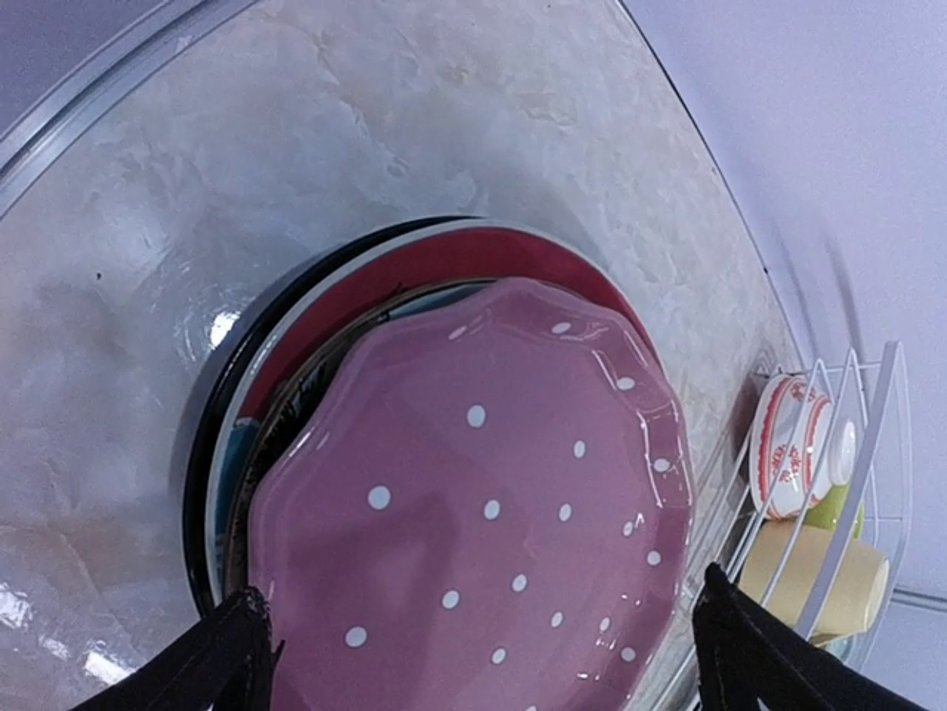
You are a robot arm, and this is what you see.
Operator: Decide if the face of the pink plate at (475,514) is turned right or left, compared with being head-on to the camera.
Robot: Right.
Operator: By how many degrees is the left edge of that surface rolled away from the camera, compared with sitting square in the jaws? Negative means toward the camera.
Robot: -36
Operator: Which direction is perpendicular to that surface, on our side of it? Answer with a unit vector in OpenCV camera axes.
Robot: [0.58, 0.01, -0.82]
